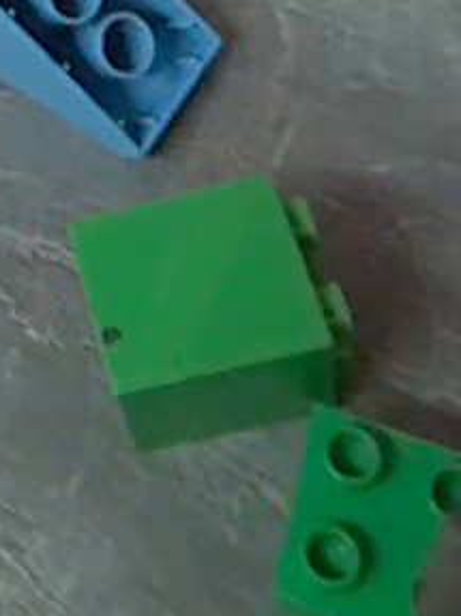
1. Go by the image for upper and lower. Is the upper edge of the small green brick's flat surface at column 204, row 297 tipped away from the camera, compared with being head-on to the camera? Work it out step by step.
Normal (right, down, forward): (-0.05, -0.36, -0.93)
Result: yes
